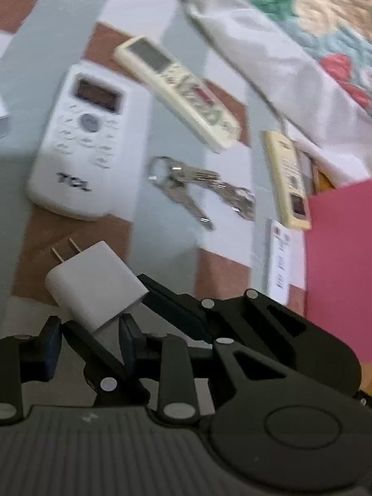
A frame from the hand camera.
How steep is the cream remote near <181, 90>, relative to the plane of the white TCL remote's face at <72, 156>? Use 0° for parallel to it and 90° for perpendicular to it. 1°
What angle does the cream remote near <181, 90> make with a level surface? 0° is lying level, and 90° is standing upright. 0°
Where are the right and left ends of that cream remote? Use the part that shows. <232, 146> and <125, 39>
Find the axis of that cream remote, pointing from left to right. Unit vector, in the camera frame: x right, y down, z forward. (0.63, 0.67, 0.38)
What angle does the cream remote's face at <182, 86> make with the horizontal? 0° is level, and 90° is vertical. 2°
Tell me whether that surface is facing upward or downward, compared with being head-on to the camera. up
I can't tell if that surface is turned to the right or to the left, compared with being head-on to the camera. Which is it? right
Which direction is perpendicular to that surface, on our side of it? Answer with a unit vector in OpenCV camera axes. (0.62, -0.15, -0.77)
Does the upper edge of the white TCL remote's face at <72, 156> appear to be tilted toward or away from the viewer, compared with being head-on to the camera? away
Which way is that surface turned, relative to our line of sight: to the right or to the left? right
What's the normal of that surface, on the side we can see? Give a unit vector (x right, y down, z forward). (0.64, -0.16, -0.75)
